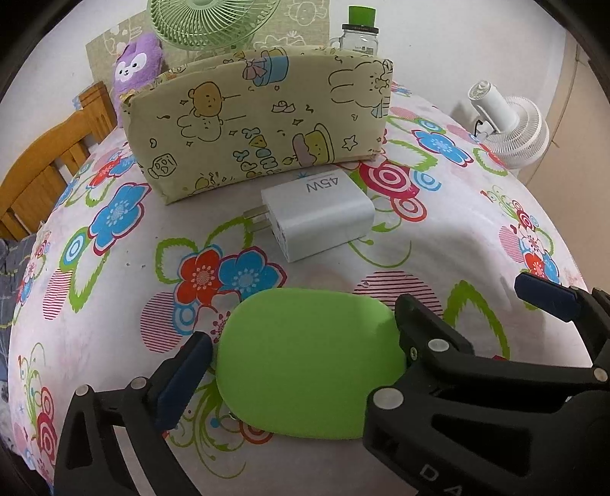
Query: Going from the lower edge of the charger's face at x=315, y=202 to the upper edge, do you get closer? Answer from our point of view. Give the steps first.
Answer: Normal (right, down, forward): x=-0.01, y=-0.58, z=-0.81
Result: No
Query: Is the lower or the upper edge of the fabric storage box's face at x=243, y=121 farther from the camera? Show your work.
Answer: Normal (right, down, forward): x=0.28, y=0.80, z=-0.53
Result: Lower
